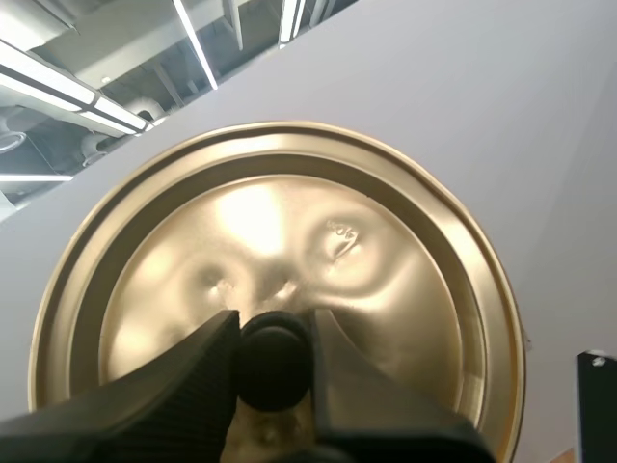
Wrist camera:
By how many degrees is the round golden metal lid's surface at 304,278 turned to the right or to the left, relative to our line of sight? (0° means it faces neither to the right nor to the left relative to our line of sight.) to the left by 4 degrees
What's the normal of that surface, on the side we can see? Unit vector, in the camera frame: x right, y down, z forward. [-0.06, -0.13, -0.99]
